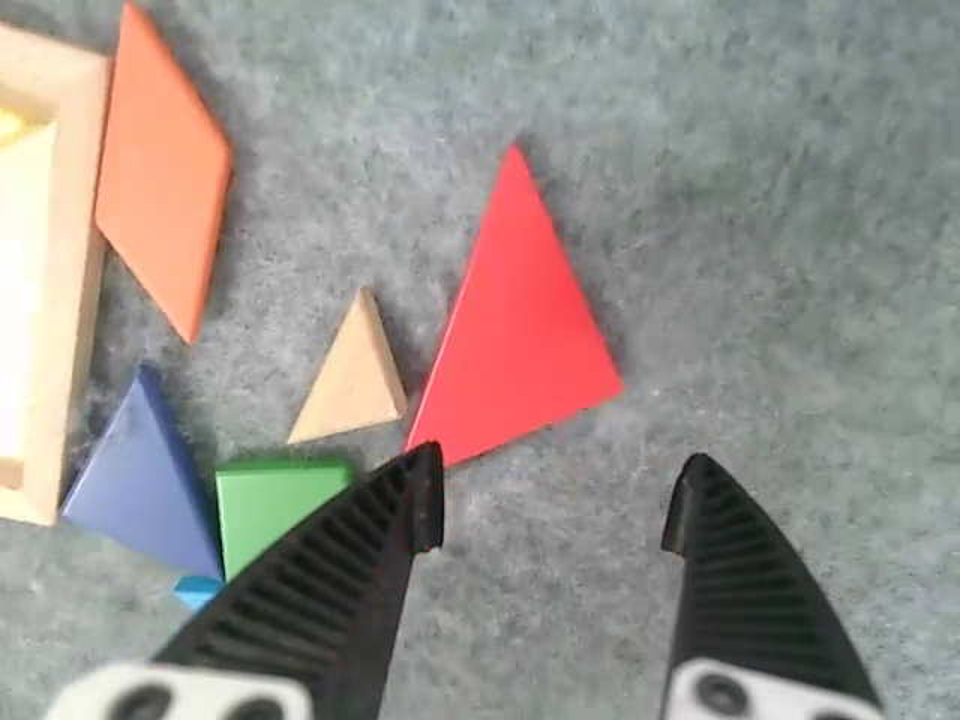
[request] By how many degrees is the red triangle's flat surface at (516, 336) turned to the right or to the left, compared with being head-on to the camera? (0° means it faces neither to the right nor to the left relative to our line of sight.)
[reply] Right by 4°.
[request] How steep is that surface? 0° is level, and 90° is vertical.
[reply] 1°.
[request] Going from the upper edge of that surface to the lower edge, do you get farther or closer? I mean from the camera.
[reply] Farther.
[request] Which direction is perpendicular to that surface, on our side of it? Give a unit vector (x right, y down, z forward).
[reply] x=0.02, y=0.35, z=-0.94
